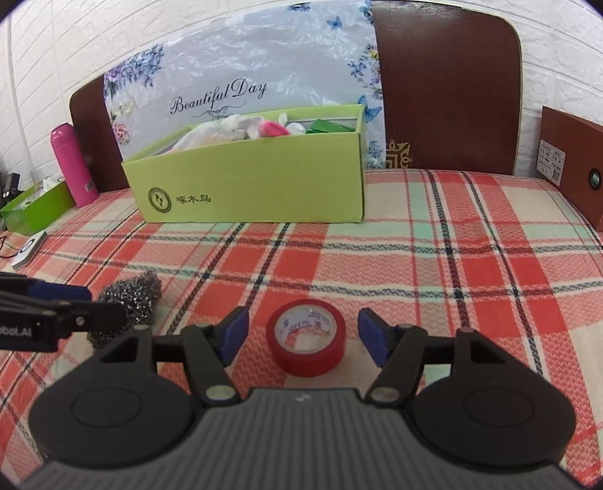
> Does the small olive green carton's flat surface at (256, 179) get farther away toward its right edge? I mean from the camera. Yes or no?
no
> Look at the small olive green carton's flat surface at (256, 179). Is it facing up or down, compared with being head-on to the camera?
down
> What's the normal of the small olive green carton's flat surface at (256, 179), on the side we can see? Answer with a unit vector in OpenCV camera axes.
(-0.22, 0.63, -0.75)
